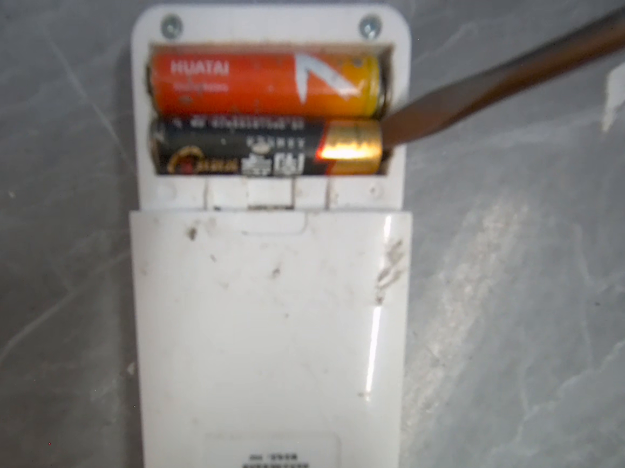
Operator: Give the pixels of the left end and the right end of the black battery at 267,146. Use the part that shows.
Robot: 150,145 and 382,148
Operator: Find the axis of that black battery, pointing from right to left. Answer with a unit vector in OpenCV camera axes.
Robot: (-0.99, -0.02, -0.11)
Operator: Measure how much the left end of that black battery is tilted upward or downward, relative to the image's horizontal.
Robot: Upward by 1°.
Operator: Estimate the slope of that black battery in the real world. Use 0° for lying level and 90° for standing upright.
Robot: 1°.
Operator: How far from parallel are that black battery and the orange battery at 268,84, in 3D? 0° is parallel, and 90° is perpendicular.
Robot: 2°.
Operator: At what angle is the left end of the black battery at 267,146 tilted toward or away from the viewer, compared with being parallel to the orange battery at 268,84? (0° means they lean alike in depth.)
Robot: Away from the viewer by 2°.
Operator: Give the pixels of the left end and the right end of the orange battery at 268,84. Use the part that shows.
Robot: 149,82 and 387,85
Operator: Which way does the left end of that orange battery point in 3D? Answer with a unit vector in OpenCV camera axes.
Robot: (-0.99, -0.01, -0.15)
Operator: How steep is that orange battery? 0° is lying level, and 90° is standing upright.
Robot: 3°.
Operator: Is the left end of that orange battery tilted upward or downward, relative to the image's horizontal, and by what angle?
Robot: Upward by 1°.
